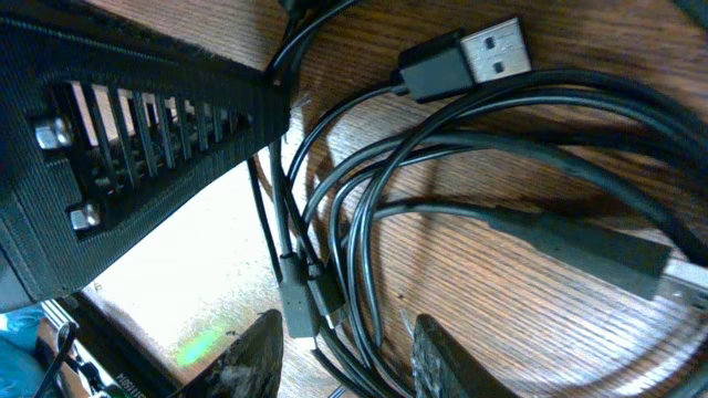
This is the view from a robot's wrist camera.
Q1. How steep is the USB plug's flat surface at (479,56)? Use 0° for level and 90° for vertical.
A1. 12°

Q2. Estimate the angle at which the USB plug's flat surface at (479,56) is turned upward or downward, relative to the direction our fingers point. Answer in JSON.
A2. {"direction": "down", "degrees": 7}

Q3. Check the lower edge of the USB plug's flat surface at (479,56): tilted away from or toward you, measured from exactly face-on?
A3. Away

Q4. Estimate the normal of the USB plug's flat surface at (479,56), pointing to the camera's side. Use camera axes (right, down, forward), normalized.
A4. (-0.41, 0.48, -0.77)

